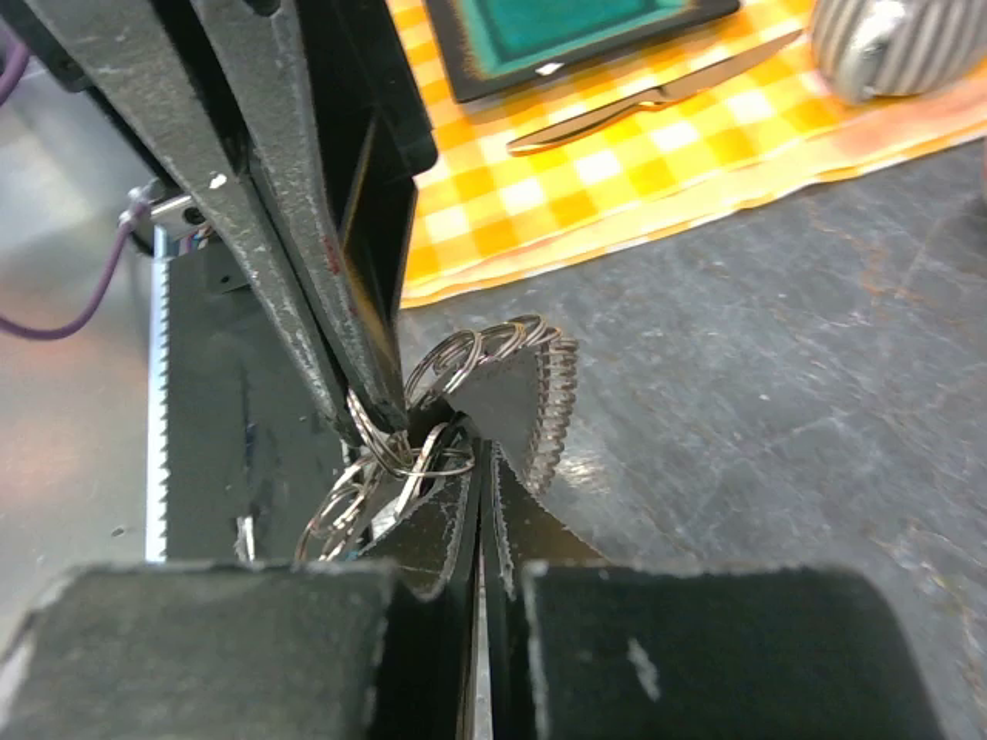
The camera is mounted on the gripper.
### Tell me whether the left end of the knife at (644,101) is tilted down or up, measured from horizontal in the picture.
down

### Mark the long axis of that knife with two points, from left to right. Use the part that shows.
(509,153) and (802,39)

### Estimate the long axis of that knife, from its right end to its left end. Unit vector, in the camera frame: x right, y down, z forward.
(-0.93, 0.35, 0.04)

